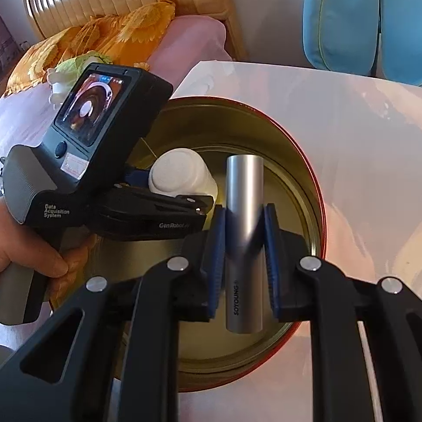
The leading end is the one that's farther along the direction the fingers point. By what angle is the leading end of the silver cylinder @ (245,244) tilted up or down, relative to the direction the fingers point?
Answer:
Up by 59 degrees
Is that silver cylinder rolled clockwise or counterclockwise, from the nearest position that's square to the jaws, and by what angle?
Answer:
Counterclockwise by 1 degree
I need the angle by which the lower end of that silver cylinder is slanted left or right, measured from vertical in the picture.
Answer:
Right by 1 degree
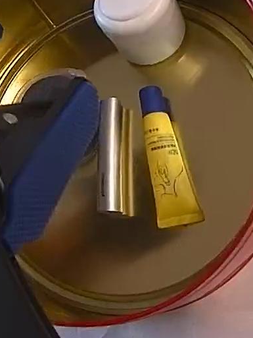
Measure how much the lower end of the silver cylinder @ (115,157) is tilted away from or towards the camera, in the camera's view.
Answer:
Towards the camera by 17 degrees
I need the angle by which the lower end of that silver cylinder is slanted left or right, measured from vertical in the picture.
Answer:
Right by 1 degree
